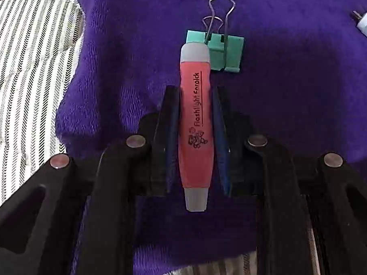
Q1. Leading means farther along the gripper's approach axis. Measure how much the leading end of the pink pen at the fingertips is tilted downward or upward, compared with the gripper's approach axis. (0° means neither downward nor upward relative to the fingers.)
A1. upward by 42°

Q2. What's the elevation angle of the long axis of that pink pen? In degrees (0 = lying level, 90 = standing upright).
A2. 5°

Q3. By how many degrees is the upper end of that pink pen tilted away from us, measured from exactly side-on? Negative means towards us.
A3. 11

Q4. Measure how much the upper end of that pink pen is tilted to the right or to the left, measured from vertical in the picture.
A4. to the left by 1°

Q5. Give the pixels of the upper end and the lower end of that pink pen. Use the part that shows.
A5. (x=194, y=42) and (x=196, y=211)

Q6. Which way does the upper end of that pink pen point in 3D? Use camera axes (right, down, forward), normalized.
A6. (0.01, -0.99, 0.14)

